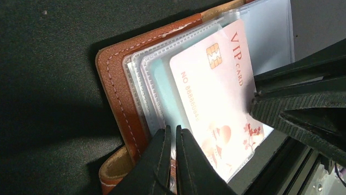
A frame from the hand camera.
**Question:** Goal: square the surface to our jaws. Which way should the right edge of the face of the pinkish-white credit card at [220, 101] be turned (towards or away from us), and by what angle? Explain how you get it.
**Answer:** Normal (right, down, forward): x=0.59, y=0.23, z=-0.77
Line between the fingertips: x=1.00, y=0.01, z=-0.01
Result: Turn it 37 degrees towards us.

